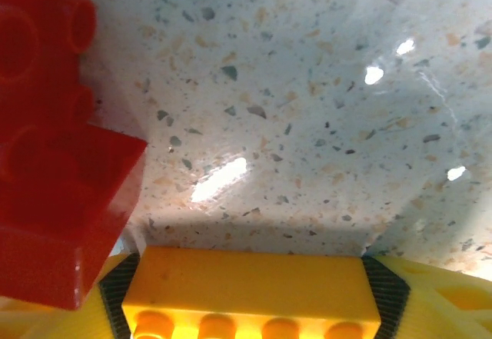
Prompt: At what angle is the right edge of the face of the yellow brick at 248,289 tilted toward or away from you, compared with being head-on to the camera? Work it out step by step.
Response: Normal (right, down, forward): (0.03, -0.79, -0.61)
Result: 2 degrees away

